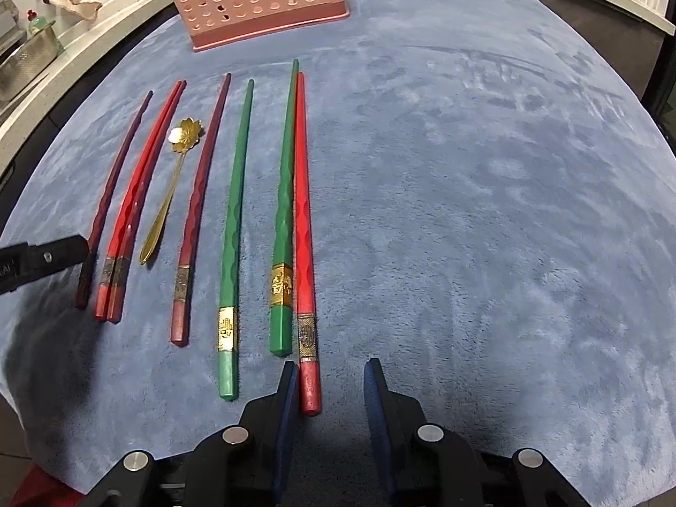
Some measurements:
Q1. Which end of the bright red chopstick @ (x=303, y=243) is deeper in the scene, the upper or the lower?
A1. upper

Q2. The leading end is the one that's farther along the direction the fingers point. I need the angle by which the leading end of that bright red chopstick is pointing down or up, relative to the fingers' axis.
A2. 50 degrees up

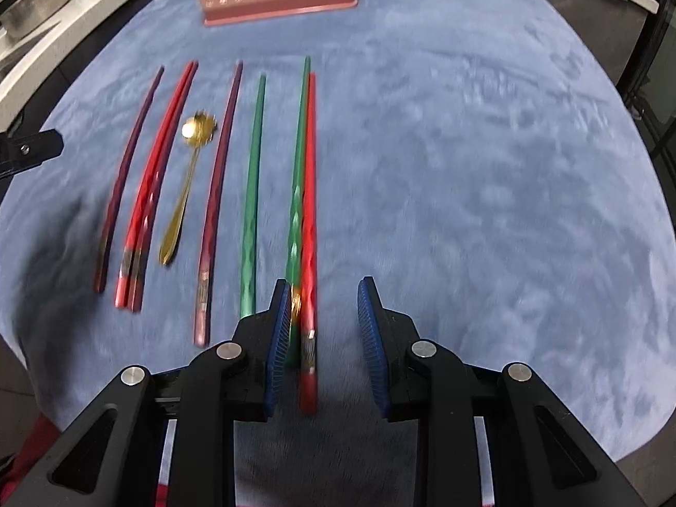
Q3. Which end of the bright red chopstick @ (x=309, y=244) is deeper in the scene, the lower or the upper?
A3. upper

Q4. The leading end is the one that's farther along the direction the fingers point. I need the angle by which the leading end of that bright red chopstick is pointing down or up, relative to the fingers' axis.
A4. 45 degrees up

